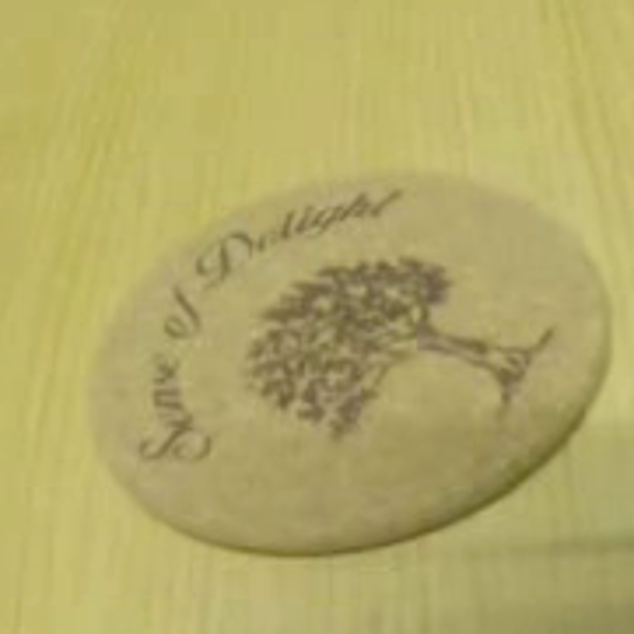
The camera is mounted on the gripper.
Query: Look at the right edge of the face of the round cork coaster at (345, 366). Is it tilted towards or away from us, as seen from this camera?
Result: Towards.
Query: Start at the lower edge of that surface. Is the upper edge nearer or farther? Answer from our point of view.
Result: Farther.
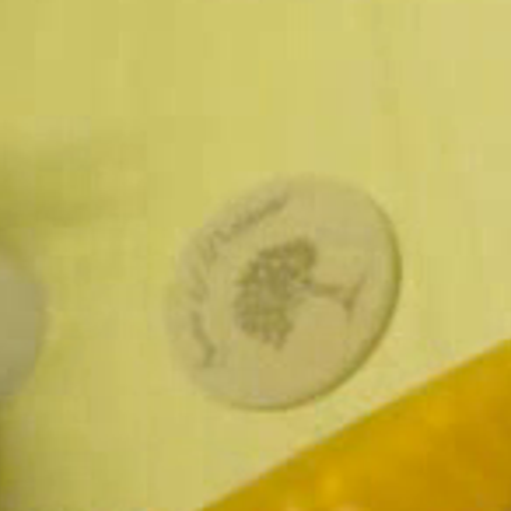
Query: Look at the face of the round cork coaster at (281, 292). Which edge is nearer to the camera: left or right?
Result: Right.
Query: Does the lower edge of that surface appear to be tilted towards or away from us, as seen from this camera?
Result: Towards.
